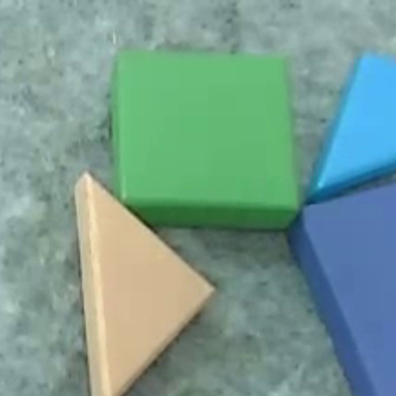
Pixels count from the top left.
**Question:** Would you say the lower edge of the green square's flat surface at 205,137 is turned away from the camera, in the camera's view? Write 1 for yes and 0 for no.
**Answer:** 0

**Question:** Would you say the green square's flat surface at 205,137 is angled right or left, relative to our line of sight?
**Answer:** Right.

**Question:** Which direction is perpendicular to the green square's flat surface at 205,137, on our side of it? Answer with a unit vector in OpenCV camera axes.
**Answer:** x=0.25, y=-0.49, z=-0.83

